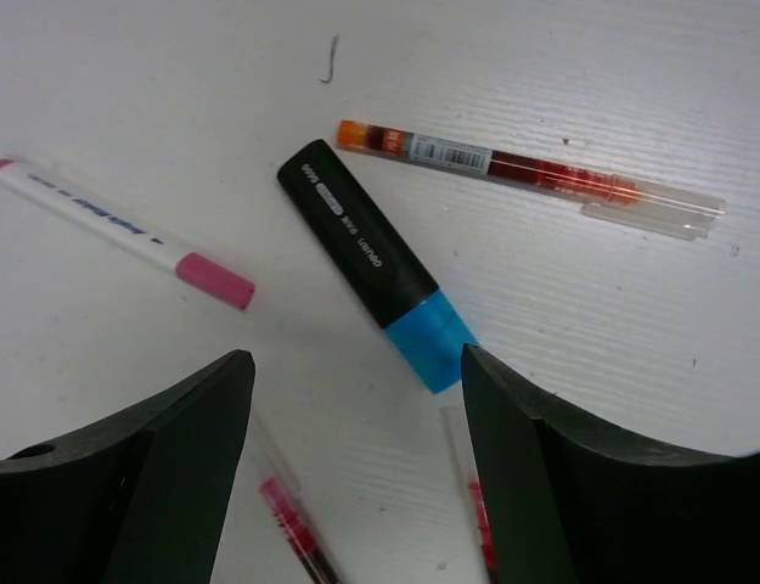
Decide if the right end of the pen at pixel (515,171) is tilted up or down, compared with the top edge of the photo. Down.
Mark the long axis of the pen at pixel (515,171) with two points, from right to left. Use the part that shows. (719,221) and (339,128)
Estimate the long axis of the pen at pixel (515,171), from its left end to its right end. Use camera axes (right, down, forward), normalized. [0.97, 0.25, -0.03]
